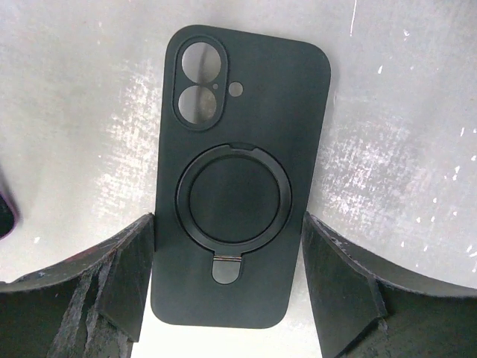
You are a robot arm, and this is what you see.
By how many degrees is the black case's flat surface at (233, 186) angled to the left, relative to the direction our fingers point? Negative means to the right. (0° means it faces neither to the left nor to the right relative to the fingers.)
1
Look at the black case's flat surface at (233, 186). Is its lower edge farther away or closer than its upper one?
farther away
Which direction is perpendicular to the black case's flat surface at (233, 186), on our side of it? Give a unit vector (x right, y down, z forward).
x=0.00, y=0.19, z=-0.98
